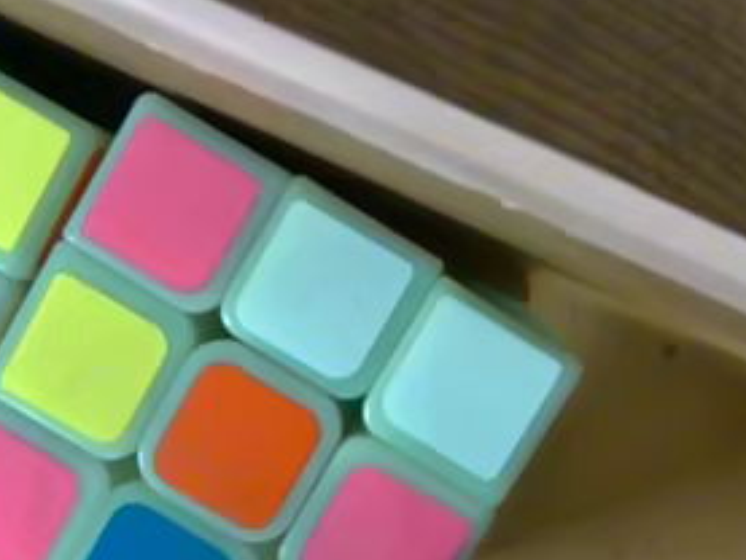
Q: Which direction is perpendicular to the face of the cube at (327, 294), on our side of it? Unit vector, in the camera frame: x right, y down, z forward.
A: (-0.06, 0.01, -1.00)
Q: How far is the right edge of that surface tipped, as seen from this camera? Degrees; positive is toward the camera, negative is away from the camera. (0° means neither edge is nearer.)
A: 7
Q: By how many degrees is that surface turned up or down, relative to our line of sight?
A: 2° down
